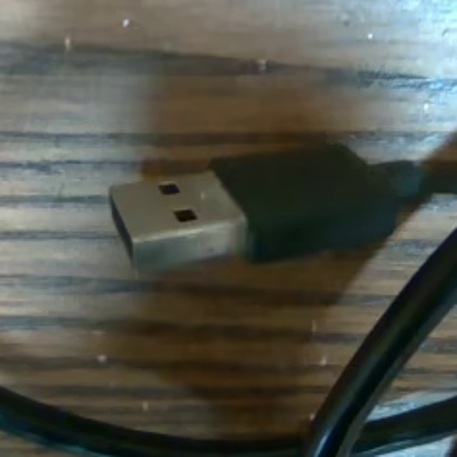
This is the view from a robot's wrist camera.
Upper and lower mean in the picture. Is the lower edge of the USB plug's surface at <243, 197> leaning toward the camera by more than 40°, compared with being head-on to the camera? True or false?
true

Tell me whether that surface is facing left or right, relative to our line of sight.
left

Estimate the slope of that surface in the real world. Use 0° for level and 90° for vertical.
64°

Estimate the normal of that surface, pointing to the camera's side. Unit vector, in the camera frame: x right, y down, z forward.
[-0.13, -0.80, -0.59]

